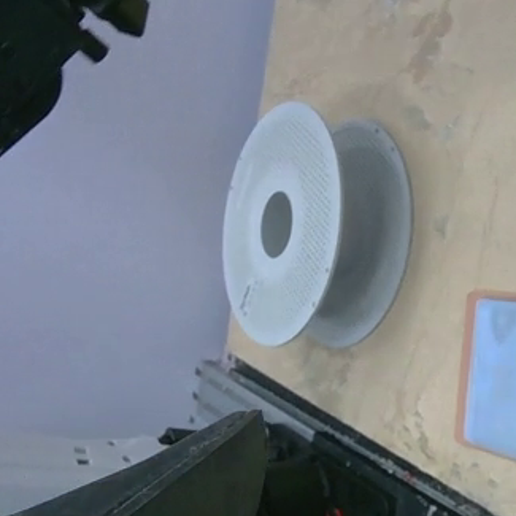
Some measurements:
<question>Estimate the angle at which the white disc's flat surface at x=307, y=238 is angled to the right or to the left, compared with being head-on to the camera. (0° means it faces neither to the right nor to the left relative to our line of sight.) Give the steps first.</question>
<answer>Normal (right, down, forward): [-0.90, -0.09, -0.44]
Result: left by 60 degrees</answer>
